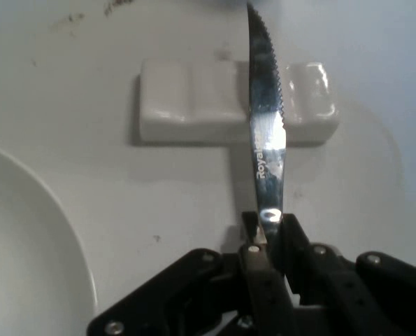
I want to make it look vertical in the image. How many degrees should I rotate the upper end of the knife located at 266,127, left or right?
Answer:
turn it 3° right
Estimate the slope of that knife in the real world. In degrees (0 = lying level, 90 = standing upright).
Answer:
7°
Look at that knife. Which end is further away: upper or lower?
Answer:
upper
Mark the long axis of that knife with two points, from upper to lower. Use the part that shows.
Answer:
259,1 and 273,247
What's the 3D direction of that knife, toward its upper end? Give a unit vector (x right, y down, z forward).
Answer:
x=-0.02, y=-0.97, z=0.26
